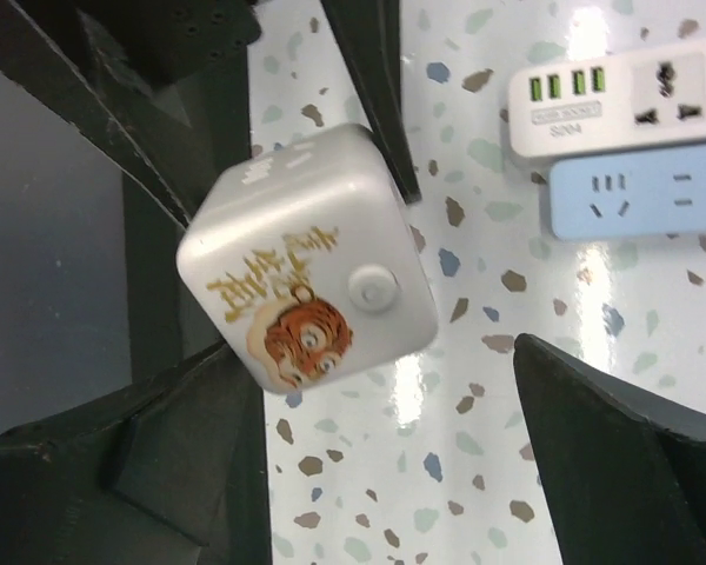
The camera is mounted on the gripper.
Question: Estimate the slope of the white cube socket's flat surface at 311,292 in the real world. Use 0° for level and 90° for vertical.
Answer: 35°

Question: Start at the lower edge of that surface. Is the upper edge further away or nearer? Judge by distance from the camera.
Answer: nearer

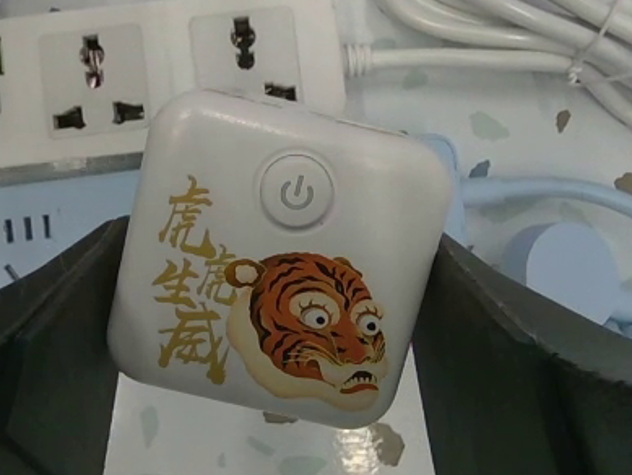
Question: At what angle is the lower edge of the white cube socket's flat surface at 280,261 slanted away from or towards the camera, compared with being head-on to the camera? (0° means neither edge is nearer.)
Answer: away by 16°

